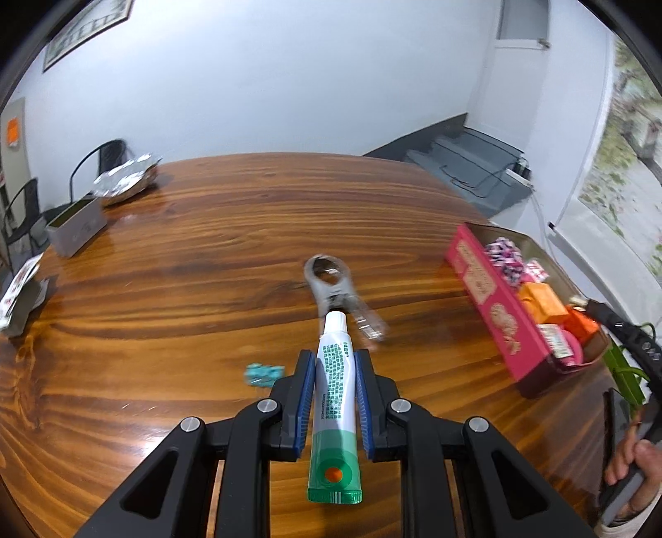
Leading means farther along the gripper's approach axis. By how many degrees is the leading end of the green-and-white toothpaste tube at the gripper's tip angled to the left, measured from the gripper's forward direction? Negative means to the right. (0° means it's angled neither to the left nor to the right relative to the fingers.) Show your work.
Ends: upper (336, 311); lower (333, 504)
Axis, lower to upper (right, down, forward): x=0.03, y=-0.57, z=0.82
Fingers: x=0.00, y=-0.18, z=0.98
Result: -1

